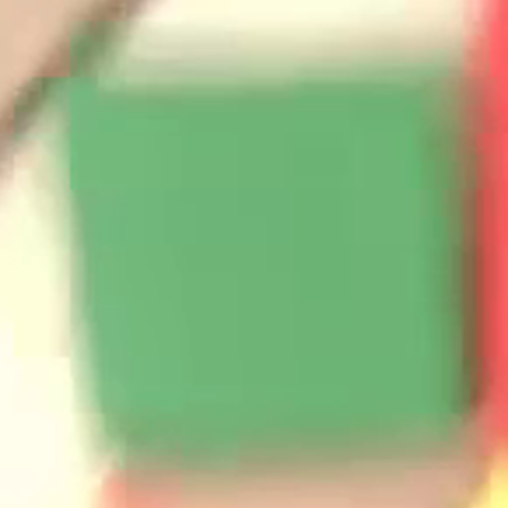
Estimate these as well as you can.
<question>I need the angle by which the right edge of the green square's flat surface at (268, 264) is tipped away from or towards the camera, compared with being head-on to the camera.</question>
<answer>Away by 2°.</answer>
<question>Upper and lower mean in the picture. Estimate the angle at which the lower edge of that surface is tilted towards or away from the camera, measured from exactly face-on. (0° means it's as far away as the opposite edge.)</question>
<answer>Towards by 2°.</answer>
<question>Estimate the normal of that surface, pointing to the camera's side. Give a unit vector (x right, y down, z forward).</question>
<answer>[0.02, -0.05, -1.00]</answer>
